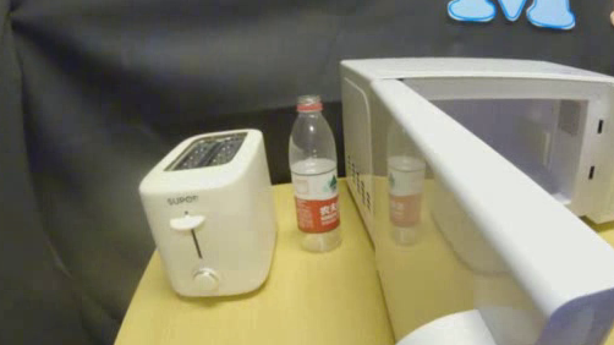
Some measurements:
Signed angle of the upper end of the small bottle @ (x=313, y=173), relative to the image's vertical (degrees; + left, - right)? 5
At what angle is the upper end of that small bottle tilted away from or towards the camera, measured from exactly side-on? 11° towards
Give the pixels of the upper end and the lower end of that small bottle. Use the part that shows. (x=308, y=95) and (x=321, y=251)
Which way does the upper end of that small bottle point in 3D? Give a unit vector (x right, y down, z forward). x=-0.08, y=-0.98, z=-0.17
